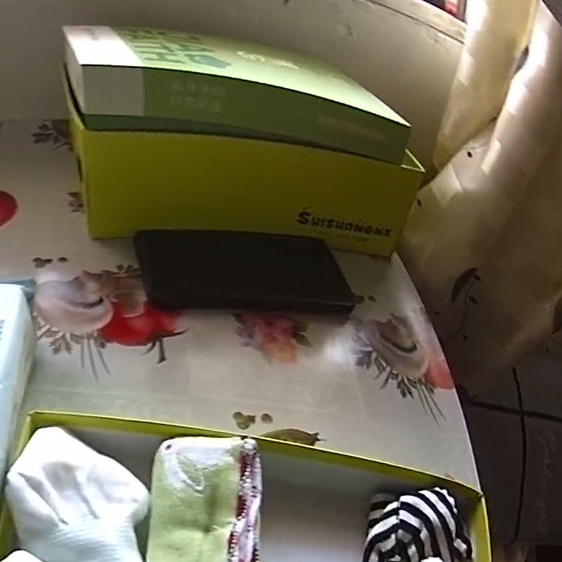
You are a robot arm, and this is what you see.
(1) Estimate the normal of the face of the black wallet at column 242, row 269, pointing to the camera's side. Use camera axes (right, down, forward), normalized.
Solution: x=0.28, y=-0.71, z=-0.65
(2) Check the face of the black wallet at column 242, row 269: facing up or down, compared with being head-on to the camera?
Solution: Up
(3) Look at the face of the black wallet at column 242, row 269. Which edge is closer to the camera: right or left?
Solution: Left
